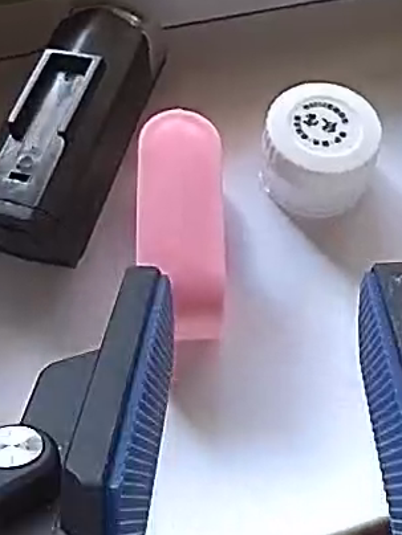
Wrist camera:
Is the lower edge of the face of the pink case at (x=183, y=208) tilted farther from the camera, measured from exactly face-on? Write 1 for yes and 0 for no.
0
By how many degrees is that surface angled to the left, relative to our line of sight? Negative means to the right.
-4
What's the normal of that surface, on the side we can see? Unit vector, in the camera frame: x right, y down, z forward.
x=0.09, y=-0.37, z=-0.93
